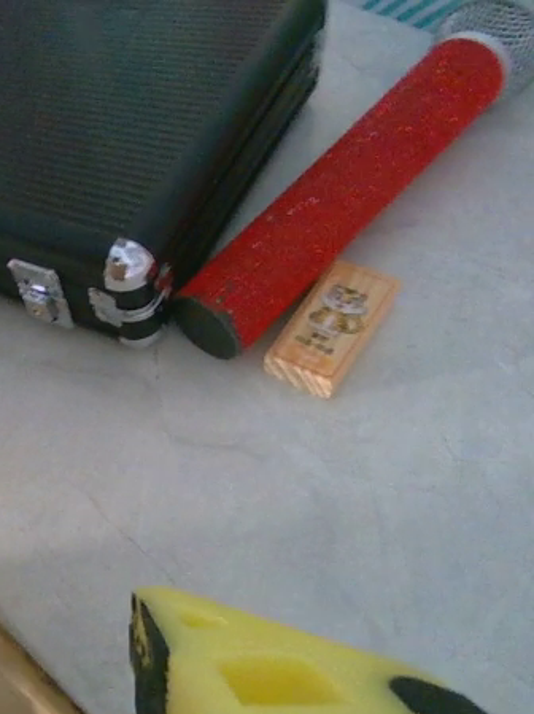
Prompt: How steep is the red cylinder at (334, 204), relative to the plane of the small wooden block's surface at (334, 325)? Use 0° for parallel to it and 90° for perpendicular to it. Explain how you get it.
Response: Ends: right (533, 15); left (193, 340)
Axis, left to right (right, down, forward): x=0.61, y=-0.66, z=0.44
Other normal: x=0.05, y=-0.54, z=-0.84
Result: 1 degree

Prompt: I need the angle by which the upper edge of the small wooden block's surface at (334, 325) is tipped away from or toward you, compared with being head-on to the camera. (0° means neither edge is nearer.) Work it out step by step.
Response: Normal (right, down, forward): x=0.05, y=-0.54, z=-0.84
Result: 36 degrees away

